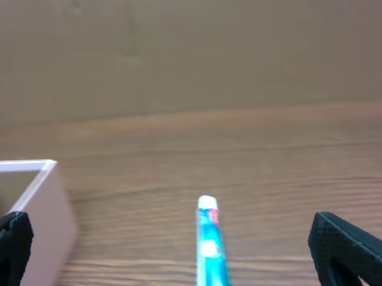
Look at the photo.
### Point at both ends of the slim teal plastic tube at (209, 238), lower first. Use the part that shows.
(212, 285) and (207, 195)

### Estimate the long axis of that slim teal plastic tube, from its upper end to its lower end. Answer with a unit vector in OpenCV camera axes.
[-0.01, 0.56, -0.83]

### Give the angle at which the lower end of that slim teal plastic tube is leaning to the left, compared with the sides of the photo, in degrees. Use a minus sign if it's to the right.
-3

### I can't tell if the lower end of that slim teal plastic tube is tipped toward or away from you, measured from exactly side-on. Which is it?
toward me

